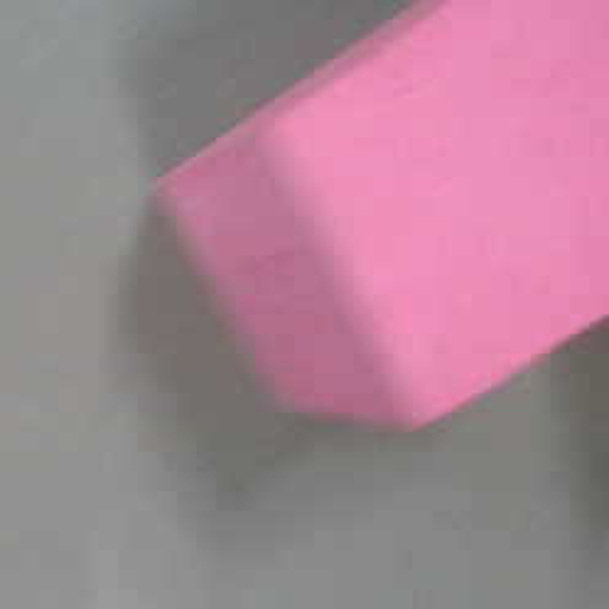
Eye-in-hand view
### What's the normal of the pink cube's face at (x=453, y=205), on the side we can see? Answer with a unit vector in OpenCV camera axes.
(0.41, -0.01, -0.91)

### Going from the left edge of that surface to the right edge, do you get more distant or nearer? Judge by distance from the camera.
More distant.

